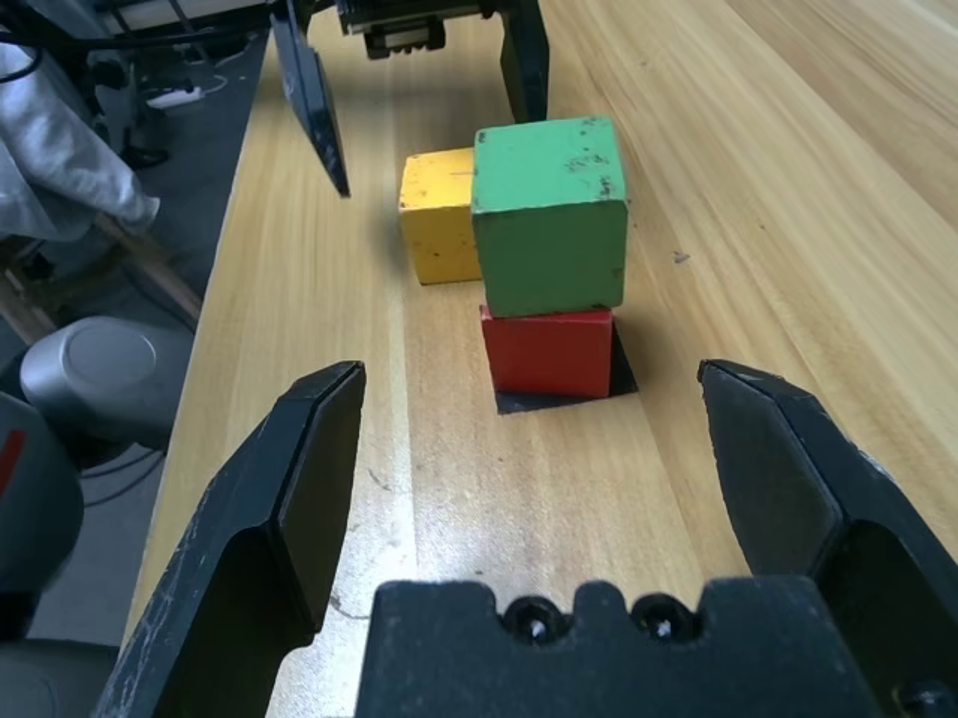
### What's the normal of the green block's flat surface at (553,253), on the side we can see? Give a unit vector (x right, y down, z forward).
[-0.01, 0.78, -0.62]

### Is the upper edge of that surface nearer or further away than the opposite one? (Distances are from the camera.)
Nearer

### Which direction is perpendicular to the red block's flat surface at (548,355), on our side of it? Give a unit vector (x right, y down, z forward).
[-0.11, 0.76, -0.64]

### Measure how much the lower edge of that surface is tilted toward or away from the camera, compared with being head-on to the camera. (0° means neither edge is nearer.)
49 degrees away from the camera

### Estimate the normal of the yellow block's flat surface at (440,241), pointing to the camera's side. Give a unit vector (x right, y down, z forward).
[-0.01, 0.76, -0.66]

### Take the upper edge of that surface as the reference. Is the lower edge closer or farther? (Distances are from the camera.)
Farther

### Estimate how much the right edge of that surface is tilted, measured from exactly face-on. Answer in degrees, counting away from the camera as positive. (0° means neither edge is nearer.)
-4

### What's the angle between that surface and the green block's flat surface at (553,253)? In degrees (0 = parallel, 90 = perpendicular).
3 degrees

